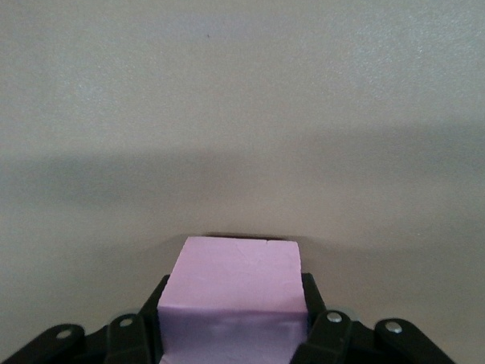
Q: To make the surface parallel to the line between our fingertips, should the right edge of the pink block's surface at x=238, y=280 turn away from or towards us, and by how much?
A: turn it towards us by 2°
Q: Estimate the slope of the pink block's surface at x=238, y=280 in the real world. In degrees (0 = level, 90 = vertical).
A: 85°
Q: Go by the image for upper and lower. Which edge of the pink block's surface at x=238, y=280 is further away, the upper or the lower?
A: the upper edge
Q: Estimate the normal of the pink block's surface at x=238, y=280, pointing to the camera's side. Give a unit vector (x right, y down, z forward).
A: x=0.01, y=-0.95, z=-0.30
